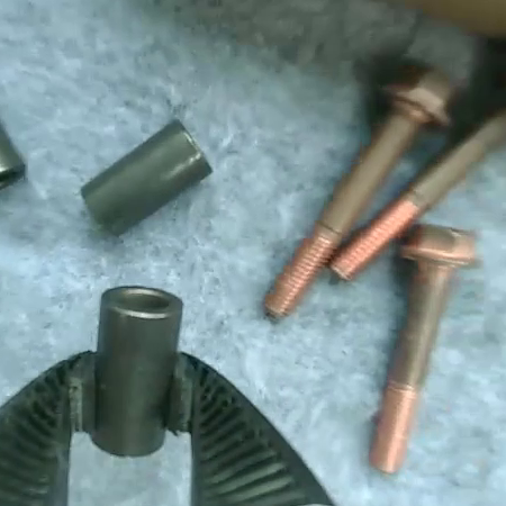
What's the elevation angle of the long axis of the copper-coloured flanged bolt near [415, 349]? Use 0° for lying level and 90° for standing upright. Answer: 5 degrees
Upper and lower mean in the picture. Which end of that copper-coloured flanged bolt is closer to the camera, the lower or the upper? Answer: upper
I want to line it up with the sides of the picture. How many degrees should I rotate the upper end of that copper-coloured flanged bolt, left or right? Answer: turn it 14 degrees left
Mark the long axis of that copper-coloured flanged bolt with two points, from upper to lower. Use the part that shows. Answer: [446, 227] and [383, 471]
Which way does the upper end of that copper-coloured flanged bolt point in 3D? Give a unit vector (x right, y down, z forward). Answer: [0.14, -0.96, -0.22]
